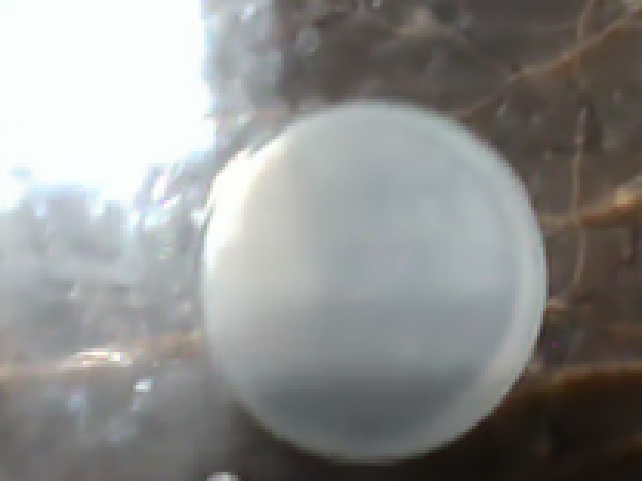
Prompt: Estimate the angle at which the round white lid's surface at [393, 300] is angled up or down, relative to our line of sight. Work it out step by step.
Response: Normal (right, down, forward): (0.09, -0.03, -1.00)
Result: 0 degrees

